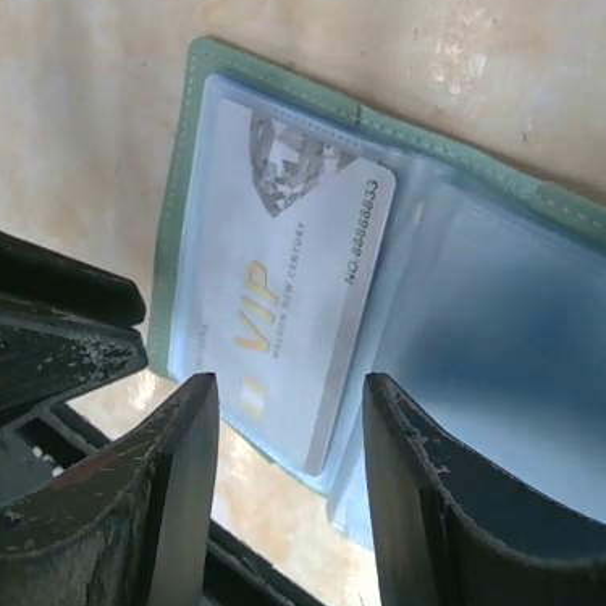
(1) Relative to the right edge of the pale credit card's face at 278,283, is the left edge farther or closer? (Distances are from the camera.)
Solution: Farther.
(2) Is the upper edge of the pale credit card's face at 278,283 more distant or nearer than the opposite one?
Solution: Nearer.
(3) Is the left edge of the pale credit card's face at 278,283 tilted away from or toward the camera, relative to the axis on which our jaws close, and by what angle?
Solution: 40° away.
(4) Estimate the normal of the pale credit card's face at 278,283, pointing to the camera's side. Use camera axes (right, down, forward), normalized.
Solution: x=-0.65, y=0.26, z=-0.72
